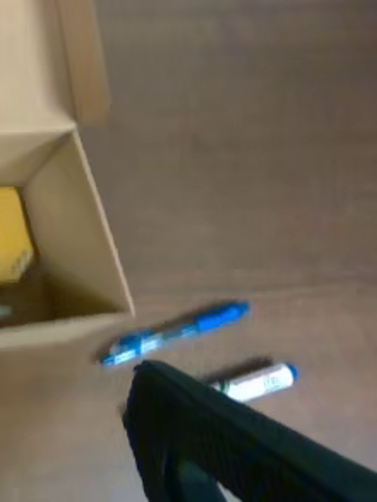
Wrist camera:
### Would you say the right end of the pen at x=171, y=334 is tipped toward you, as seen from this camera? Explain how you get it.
Ends: right x=249, y=307; left x=100, y=358
Axis, left to right (right, down, forward): (0.74, -0.27, 0.61)
Result: Nope.

